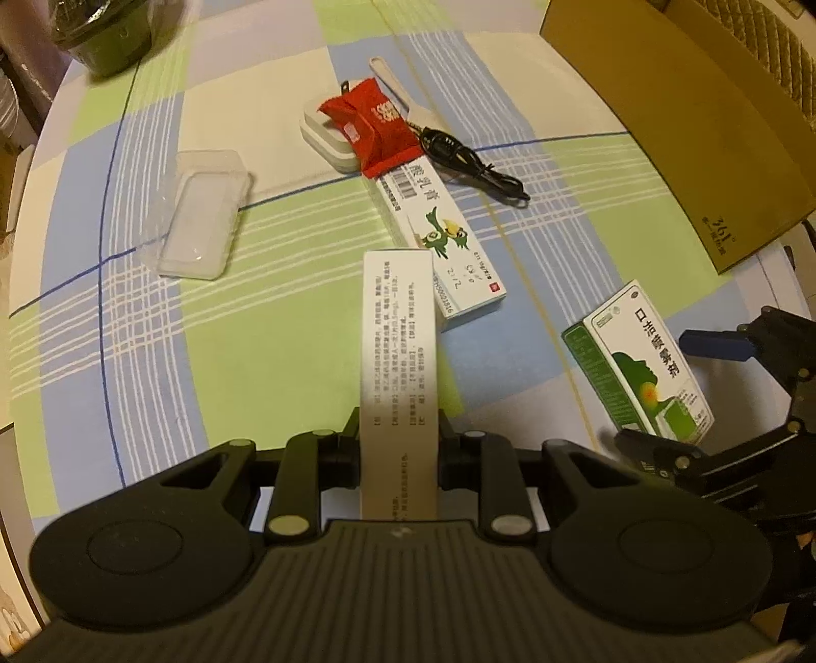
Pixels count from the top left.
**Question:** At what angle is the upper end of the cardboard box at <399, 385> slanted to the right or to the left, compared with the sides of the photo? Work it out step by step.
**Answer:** Ends: upper <401, 249>; lower <397, 520>
Result: 1° right.

